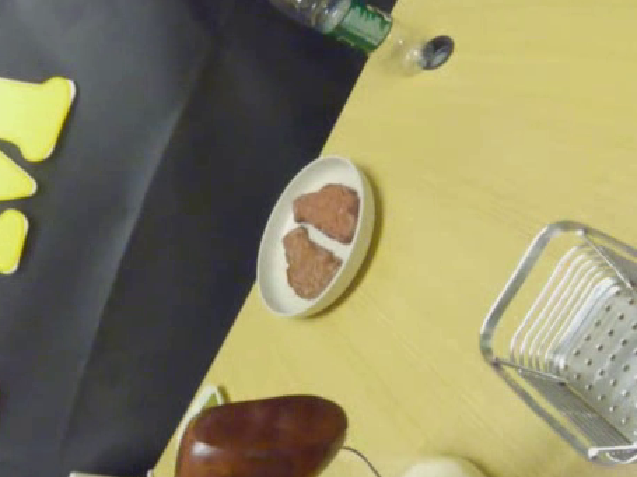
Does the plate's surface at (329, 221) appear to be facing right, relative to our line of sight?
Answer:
No
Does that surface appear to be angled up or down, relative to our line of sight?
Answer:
Up
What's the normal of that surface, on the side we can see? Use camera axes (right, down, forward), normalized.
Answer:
[-0.79, -0.30, -0.54]
